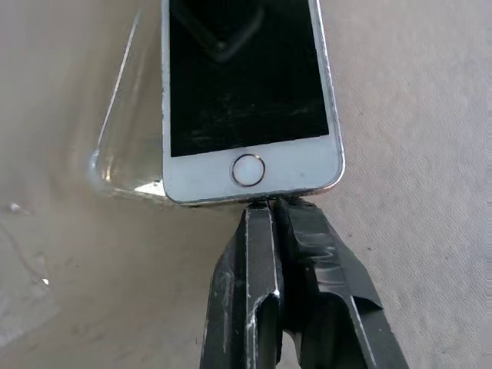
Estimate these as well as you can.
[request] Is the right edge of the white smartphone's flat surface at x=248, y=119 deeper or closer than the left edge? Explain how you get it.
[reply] Normal (right, down, forward): (-0.18, -0.20, -0.96)
Result: Closer.
